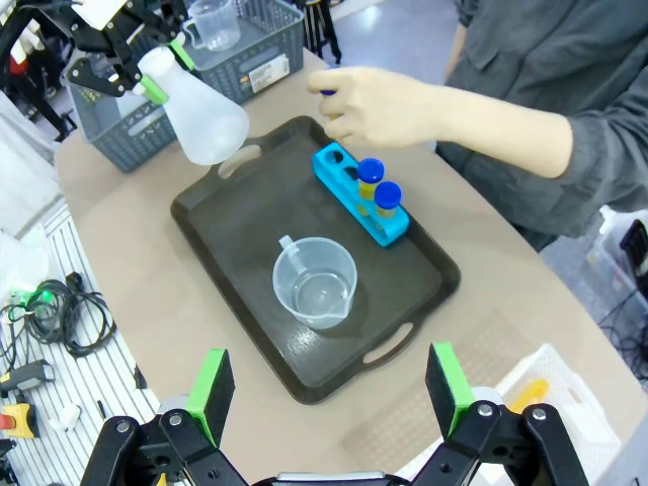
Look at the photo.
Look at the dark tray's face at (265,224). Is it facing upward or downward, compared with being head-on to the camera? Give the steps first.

Normal (right, down, forward): (-0.07, -0.37, -0.93)
Result: Up.

